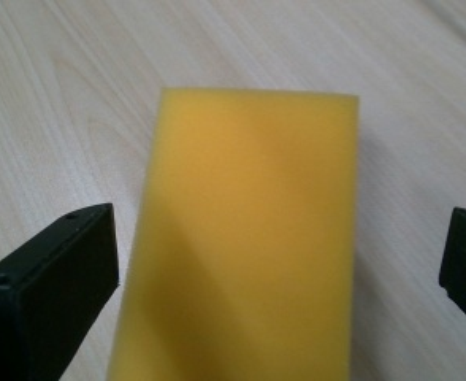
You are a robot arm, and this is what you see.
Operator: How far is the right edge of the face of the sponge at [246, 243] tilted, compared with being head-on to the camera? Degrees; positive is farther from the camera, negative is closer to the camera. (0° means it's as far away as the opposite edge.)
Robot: -5
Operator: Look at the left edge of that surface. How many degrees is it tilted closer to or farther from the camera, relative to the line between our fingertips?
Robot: 5° farther from the camera.
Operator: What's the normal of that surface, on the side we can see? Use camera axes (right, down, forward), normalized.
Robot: x=-0.12, y=-0.28, z=-0.95
